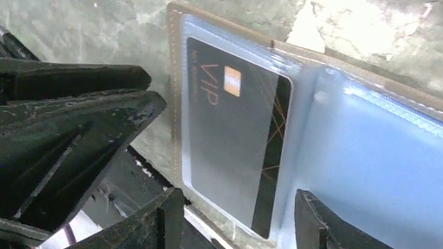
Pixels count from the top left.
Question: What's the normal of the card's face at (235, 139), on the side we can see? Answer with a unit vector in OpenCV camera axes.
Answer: [-0.69, 0.36, -0.63]

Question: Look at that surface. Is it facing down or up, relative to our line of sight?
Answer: Down

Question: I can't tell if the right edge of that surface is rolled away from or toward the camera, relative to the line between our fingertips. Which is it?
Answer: Toward

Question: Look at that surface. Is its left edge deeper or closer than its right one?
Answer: Deeper

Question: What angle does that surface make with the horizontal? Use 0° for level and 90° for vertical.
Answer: 2°

